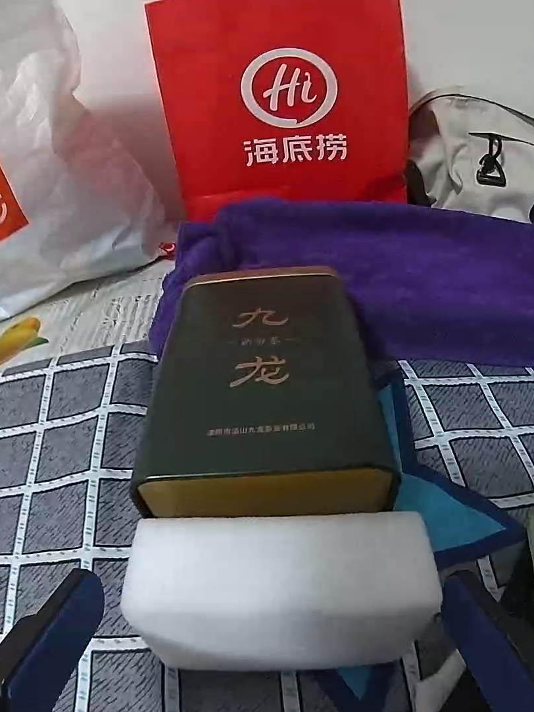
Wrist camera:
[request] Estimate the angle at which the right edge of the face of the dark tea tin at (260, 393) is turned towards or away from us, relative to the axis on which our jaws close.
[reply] Towards by 5 degrees.
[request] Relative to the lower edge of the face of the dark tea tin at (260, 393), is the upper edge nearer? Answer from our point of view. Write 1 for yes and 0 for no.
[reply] 0
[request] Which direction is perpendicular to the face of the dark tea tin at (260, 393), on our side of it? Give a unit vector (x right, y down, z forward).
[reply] [-0.09, -0.78, -0.62]
